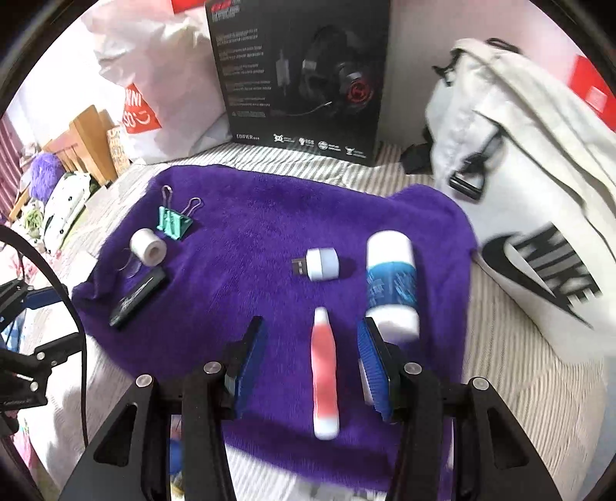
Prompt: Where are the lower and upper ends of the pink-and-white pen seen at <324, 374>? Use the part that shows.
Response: <326, 440> and <321, 307>

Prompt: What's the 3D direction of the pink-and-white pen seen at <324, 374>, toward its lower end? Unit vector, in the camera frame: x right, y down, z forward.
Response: (0.02, 0.82, -0.57)

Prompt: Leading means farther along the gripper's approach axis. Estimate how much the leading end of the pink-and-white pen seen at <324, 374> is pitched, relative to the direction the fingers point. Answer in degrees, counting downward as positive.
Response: -43

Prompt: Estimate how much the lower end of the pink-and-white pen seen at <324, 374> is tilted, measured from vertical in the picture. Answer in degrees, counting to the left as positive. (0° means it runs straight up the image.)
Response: -2

